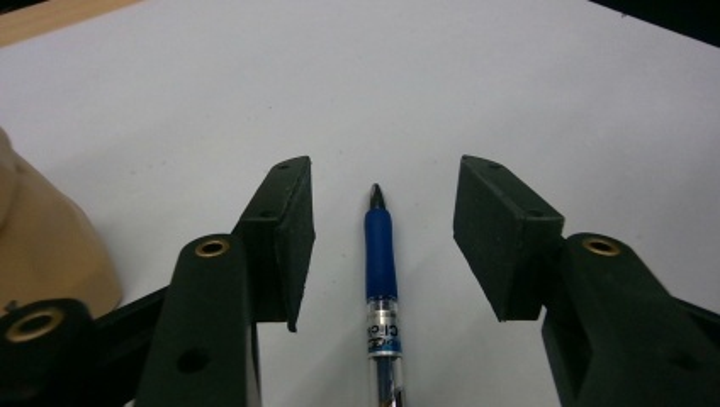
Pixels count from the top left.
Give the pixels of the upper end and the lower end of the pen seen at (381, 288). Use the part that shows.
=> (376, 183) and (387, 406)
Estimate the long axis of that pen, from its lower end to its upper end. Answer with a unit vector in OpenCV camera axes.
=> x=-0.02, y=-0.82, z=0.57
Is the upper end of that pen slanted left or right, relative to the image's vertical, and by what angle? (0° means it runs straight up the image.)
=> left by 3°
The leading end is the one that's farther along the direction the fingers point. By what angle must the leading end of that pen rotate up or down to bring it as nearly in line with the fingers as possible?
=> turn it down by 38°
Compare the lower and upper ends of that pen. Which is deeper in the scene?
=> the upper end
